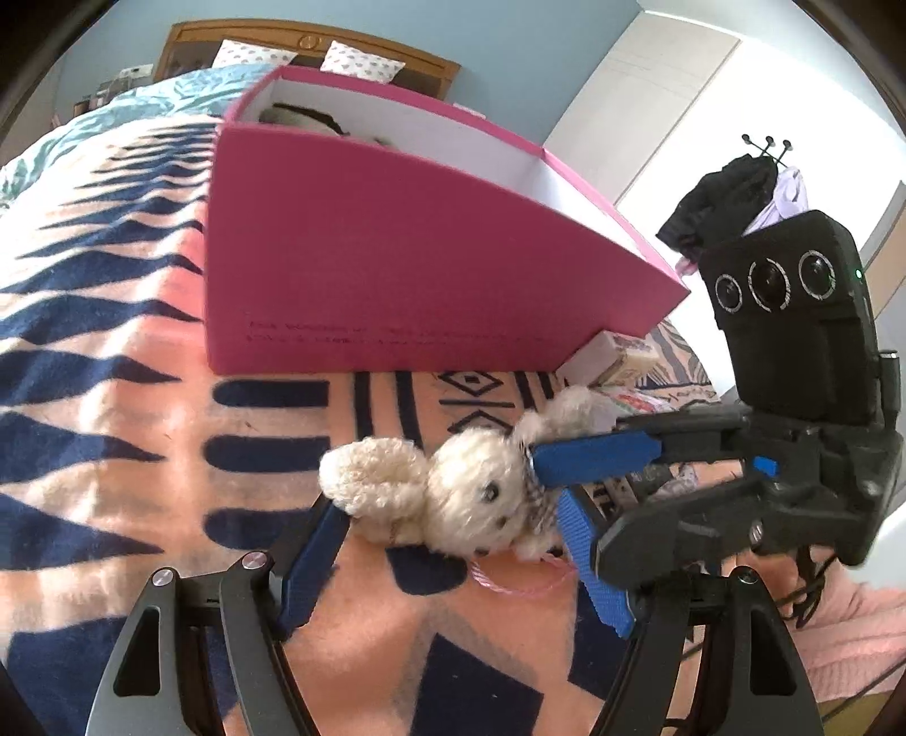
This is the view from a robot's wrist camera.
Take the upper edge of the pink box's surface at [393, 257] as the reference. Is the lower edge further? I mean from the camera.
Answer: yes
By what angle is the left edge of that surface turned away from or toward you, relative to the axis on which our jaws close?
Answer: toward by 18 degrees
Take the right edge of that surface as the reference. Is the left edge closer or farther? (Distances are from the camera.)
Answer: closer
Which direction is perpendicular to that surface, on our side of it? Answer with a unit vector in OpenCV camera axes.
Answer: [0.31, 0.81, -0.50]
